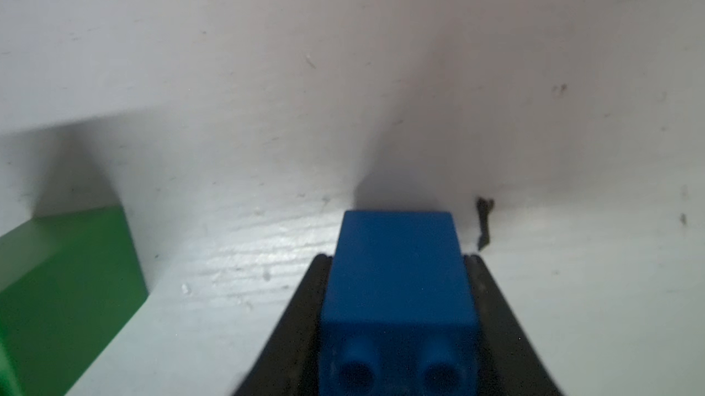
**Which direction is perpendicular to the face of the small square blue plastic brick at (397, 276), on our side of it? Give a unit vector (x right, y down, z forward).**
x=-0.02, y=-0.89, z=-0.46

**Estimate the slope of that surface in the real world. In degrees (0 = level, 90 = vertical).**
89°

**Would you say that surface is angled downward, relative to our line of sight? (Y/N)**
N

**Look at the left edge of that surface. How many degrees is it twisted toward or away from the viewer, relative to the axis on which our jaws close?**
0°

